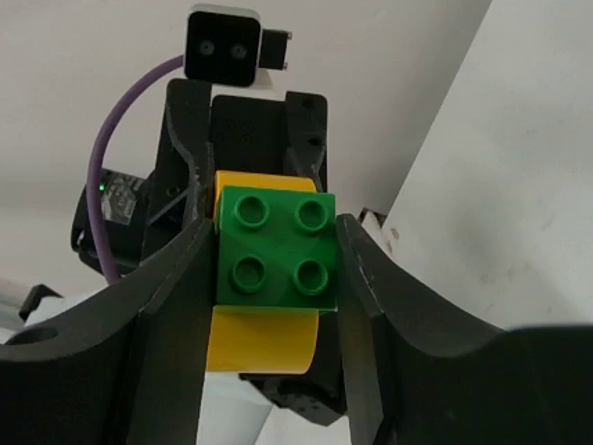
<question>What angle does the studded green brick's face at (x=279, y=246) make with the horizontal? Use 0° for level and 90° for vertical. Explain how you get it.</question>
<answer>Normal (right, down, forward): (0.16, -0.22, -0.96)
Up: (-0.93, -0.31, -0.21)
Result: 83°</answer>
